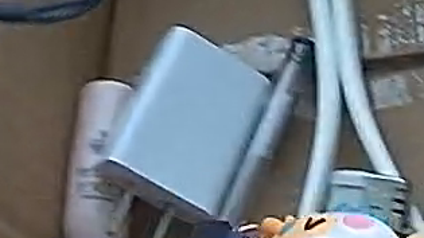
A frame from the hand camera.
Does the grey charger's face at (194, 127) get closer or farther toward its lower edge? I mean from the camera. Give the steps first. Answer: Normal (right, down, forward): x=0.37, y=-0.23, z=-0.90
Result: Closer.
